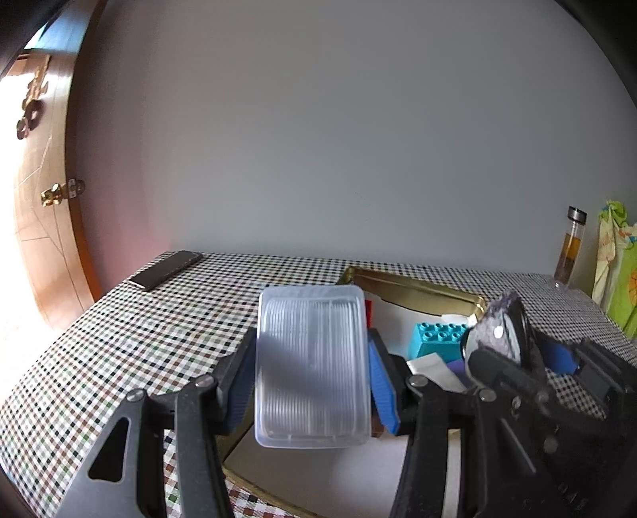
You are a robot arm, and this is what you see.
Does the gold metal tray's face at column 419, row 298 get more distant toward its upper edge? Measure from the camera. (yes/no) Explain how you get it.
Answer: Normal (right, down, forward): [-0.41, 0.29, -0.86]
Result: no
